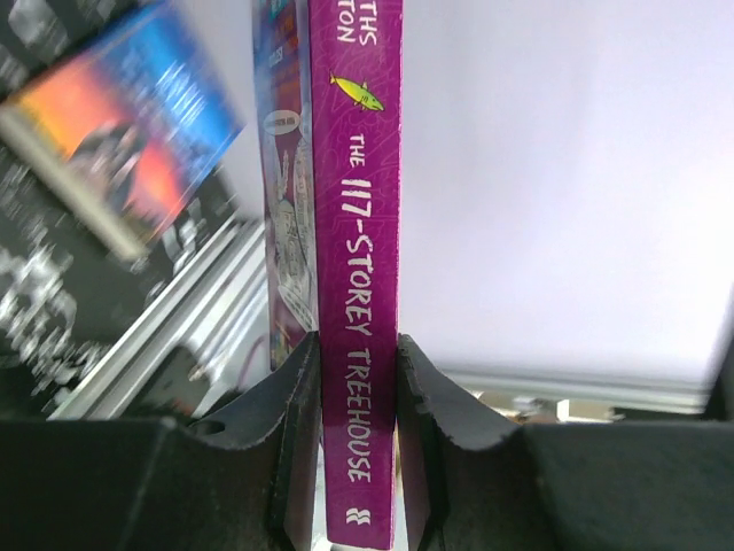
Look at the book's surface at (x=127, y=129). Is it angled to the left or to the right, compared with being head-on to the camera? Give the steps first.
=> Normal (right, down, forward): (0.93, -0.01, -0.38)
Result: right
